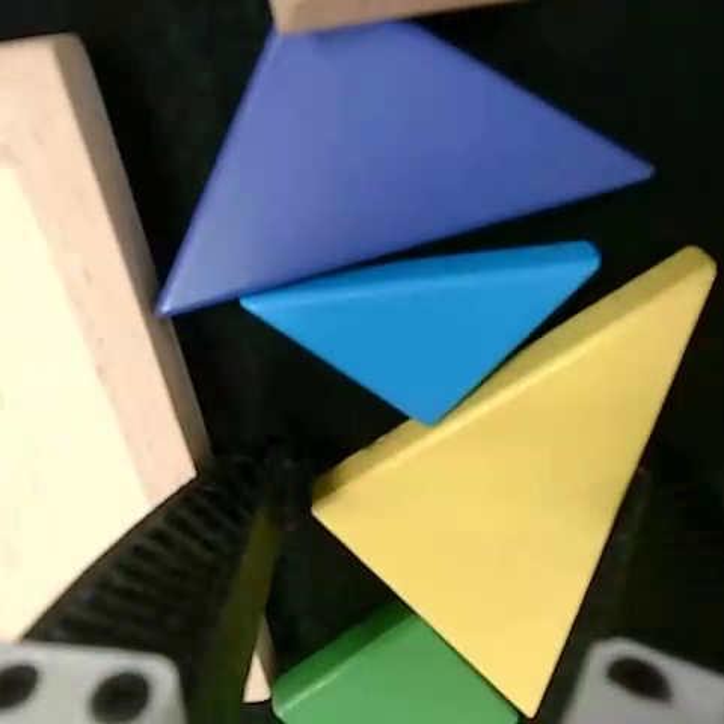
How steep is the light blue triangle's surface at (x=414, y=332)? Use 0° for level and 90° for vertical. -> 4 degrees
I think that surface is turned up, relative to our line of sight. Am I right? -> No
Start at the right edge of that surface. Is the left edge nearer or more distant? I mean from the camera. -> Nearer
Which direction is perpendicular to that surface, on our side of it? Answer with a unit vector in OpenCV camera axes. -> x=0.08, y=0.49, z=-0.87
